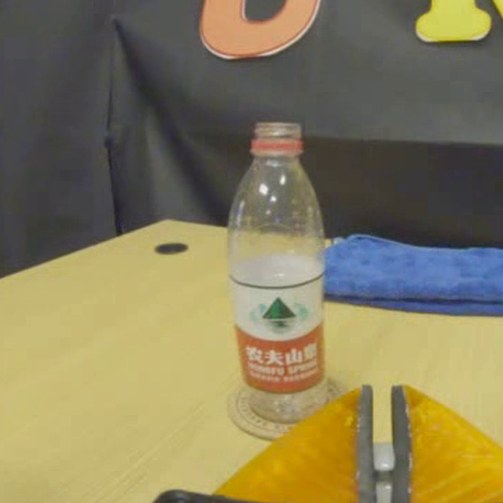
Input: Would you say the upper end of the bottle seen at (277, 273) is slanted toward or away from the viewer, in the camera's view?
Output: toward
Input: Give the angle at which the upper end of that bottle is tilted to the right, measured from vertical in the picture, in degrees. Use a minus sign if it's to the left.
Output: -2
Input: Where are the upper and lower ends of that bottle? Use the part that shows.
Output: (277, 123) and (288, 422)
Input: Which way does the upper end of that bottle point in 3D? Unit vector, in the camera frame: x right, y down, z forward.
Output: x=-0.02, y=-0.98, z=-0.22
